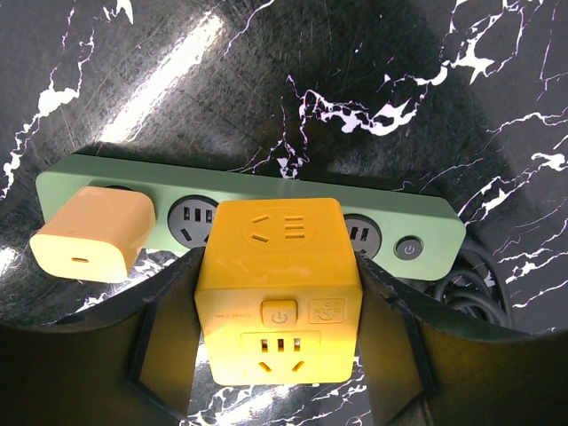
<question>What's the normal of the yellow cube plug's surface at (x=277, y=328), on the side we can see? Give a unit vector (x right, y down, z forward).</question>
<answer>(0.02, 0.47, -0.88)</answer>
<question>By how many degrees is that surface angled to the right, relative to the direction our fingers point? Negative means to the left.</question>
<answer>1</answer>
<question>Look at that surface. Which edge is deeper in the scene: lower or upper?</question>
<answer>lower</answer>
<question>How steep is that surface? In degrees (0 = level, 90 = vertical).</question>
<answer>3°</answer>
